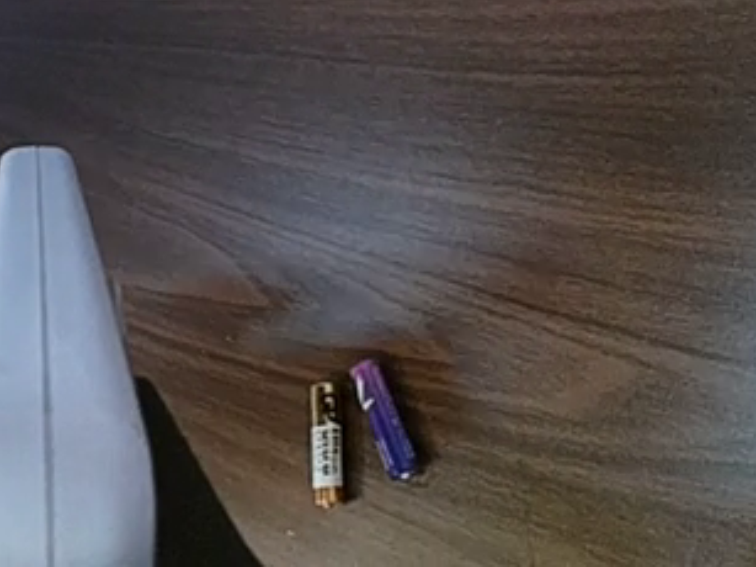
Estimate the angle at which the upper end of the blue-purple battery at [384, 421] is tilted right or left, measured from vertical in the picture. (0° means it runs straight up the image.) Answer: left by 22°
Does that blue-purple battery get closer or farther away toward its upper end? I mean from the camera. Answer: farther away
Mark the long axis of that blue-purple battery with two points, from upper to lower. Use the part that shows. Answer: [361, 362] and [407, 480]
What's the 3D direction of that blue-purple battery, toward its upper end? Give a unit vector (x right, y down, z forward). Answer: (-0.39, -0.80, 0.45)
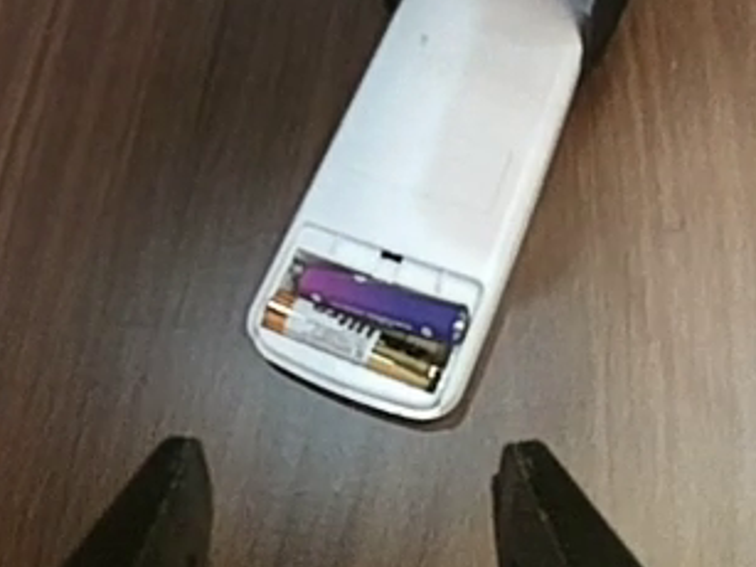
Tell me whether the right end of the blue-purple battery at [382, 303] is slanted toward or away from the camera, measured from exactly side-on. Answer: toward
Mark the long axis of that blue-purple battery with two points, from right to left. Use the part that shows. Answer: [466, 330] and [298, 275]
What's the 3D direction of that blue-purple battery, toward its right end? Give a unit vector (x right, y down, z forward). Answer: (0.93, 0.31, -0.19)
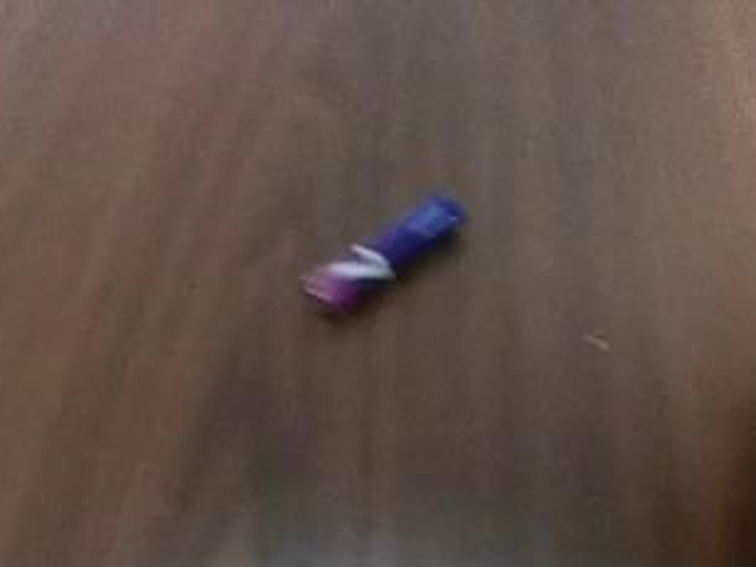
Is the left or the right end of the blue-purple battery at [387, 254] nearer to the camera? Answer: left
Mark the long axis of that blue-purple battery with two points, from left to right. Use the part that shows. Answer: [315, 304] and [459, 206]
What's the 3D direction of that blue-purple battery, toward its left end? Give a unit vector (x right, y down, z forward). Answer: (-0.75, 0.53, -0.40)
